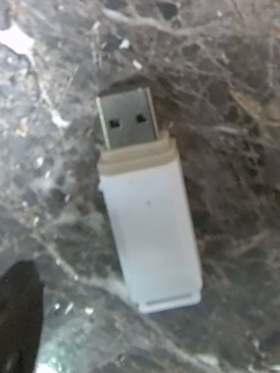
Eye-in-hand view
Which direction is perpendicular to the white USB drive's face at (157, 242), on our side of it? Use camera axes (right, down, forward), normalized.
(-0.06, 0.53, -0.85)
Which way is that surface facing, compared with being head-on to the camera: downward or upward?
down
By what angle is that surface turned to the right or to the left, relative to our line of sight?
left by 2°
